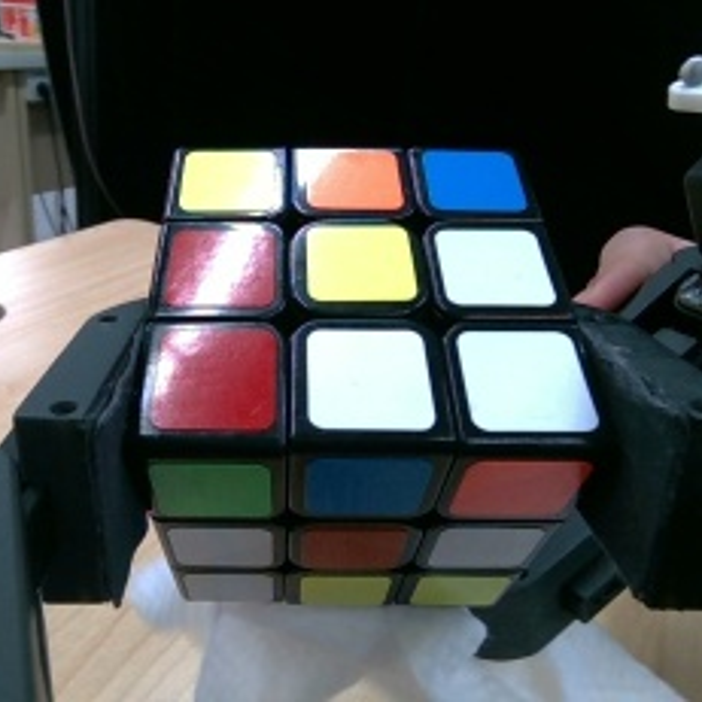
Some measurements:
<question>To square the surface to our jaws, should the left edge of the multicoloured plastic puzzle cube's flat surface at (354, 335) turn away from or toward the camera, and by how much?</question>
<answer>0 deg.</answer>
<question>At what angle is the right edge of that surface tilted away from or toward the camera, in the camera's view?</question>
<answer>6 deg away from the camera.</answer>
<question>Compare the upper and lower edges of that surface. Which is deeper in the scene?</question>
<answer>The upper edge.</answer>
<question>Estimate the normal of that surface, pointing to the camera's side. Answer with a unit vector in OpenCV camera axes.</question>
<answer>x=0.09, y=-0.57, z=-0.81</answer>
